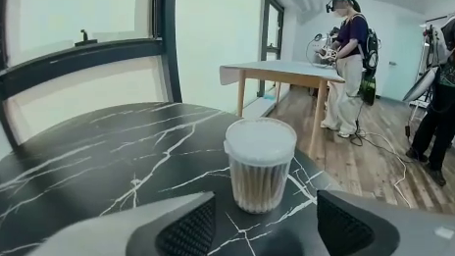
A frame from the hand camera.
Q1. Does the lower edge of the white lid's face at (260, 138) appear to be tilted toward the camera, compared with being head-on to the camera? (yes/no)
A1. Yes.

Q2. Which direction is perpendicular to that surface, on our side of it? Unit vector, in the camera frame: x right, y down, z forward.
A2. x=-0.06, y=-0.82, z=-0.57

